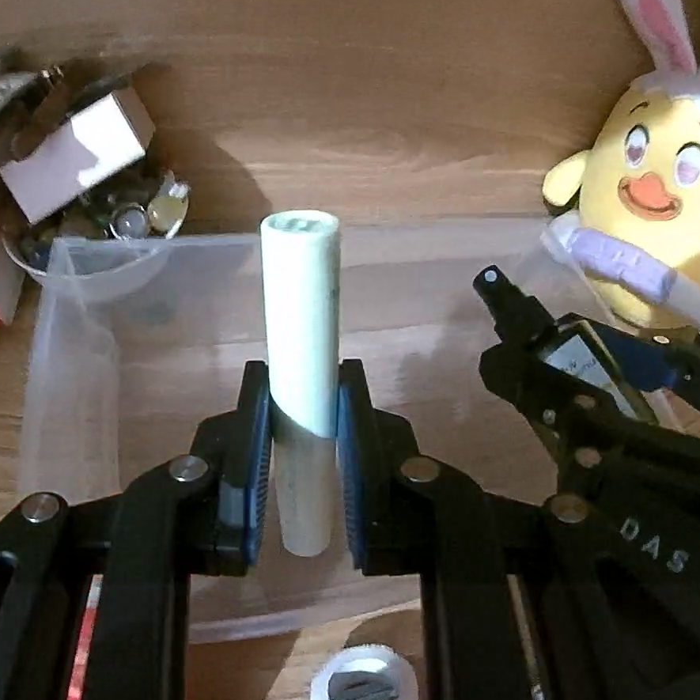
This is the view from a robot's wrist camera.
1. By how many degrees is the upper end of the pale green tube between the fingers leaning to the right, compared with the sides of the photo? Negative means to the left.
-1
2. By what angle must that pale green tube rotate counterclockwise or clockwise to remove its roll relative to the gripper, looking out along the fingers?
Turn it CW by 1 degree.
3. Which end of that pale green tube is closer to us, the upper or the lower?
Upper.
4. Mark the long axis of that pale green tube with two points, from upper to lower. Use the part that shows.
x=302, y=210 and x=307, y=556
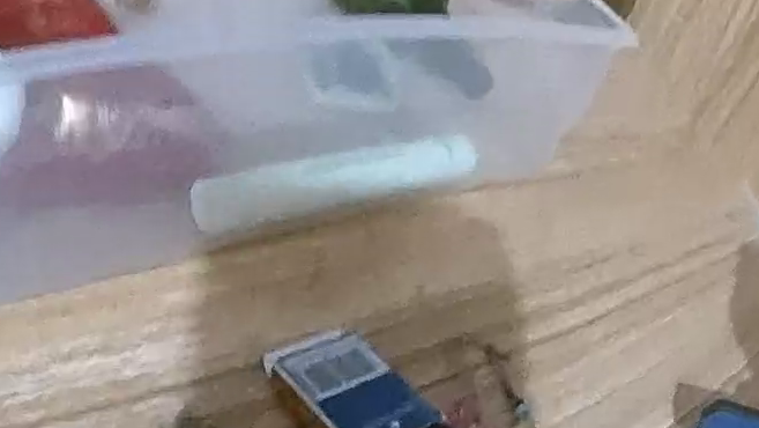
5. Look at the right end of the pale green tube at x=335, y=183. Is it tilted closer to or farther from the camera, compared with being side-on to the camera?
Farther.
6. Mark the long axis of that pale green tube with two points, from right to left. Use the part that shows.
x=477, y=153 and x=191, y=214
